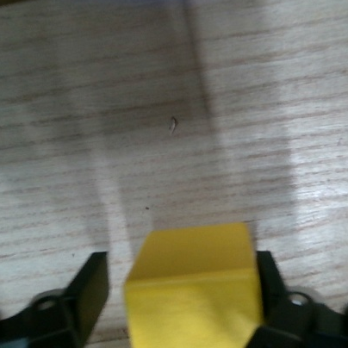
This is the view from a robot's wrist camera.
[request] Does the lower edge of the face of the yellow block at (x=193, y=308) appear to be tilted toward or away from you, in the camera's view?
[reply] away
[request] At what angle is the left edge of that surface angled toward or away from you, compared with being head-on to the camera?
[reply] 5 degrees away
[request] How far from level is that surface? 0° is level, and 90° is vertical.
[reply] 4 degrees
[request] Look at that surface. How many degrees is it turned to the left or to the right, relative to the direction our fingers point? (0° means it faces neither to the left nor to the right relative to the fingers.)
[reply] 4 degrees left
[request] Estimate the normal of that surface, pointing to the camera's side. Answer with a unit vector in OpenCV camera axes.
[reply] x=-0.14, y=0.20, z=-0.97
